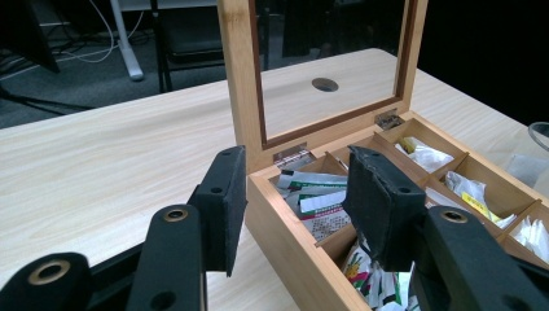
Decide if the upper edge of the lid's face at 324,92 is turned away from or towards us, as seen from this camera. Towards us
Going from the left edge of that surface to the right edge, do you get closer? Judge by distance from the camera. No
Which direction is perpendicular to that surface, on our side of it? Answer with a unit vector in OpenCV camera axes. x=0.56, y=0.35, z=-0.75
